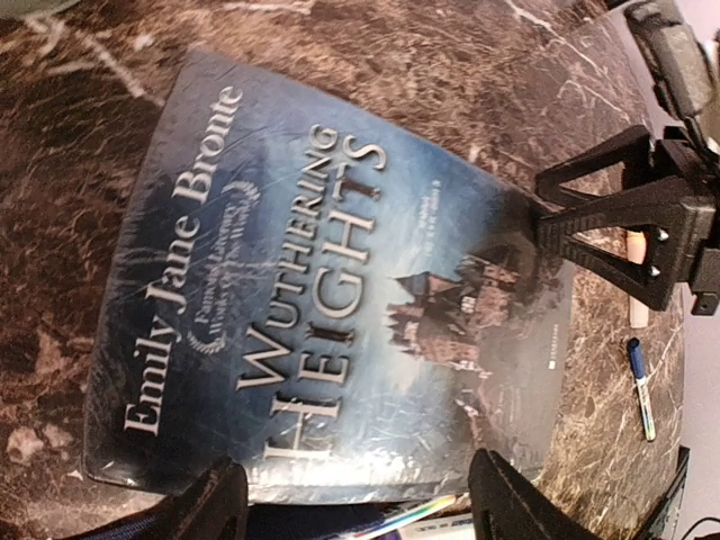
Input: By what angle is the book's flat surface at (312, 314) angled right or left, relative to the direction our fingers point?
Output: Right by 31°
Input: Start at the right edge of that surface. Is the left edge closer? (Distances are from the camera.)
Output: Yes
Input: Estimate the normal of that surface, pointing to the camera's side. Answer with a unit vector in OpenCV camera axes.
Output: x=0.47, y=-0.08, z=-0.88
